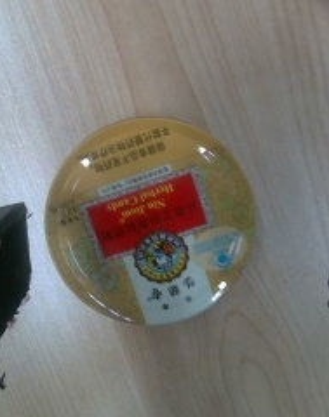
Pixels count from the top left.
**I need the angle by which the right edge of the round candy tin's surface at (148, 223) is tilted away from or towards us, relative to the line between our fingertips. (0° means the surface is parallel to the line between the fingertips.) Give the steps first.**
Normal (right, down, forward): [0.07, 0.13, -0.99]
Line between the fingertips: [1.00, 0.01, 0.07]
Result: 1° away from us.

